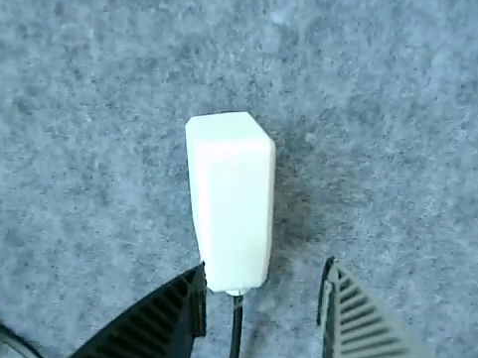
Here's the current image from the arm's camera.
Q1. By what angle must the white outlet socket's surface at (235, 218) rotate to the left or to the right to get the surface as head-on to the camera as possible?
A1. Turn it 3 degrees left.

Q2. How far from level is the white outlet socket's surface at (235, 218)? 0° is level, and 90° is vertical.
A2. 8 degrees.

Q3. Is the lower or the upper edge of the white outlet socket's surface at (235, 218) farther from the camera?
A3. Lower.

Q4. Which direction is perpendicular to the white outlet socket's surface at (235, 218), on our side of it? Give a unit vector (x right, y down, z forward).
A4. (0.05, 0.40, -0.92)

